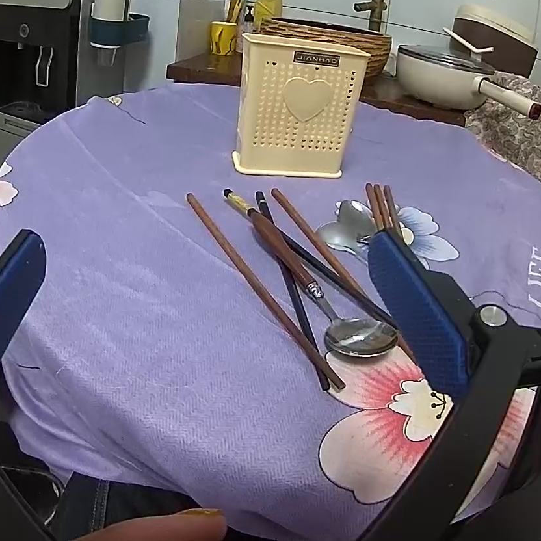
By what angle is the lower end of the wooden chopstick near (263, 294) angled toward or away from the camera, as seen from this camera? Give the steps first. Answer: Ends: lower (342, 389); upper (187, 194)
Axis, upper to lower (right, down, forward): (0.51, 0.60, -0.62)
Result: toward the camera by 40°
